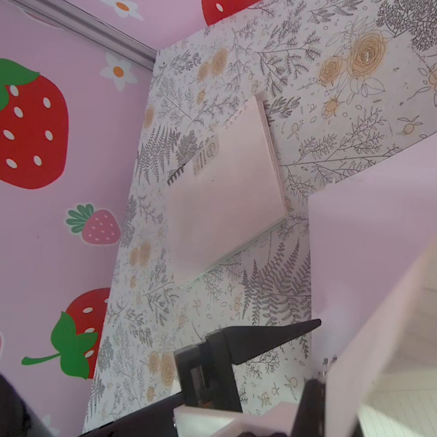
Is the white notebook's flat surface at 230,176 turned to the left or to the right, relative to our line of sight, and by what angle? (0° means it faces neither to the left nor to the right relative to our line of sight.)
left by 53°

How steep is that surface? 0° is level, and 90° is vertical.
3°

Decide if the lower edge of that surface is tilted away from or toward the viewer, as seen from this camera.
toward

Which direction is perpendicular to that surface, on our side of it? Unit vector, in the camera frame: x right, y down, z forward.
(-0.80, -0.14, -0.59)

